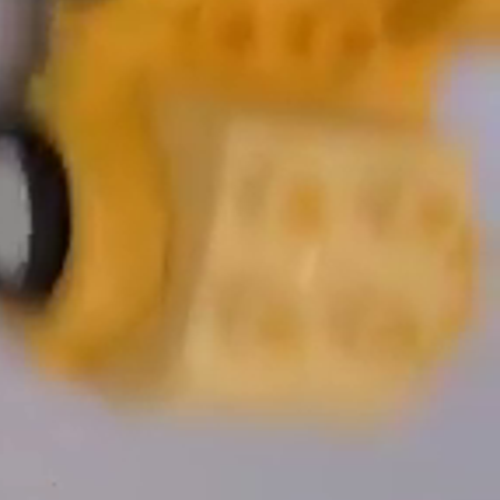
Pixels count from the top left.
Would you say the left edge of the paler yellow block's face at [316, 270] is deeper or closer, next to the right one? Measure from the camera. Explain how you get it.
Normal (right, down, forward): [0.48, 0.42, -0.77]
Result: closer

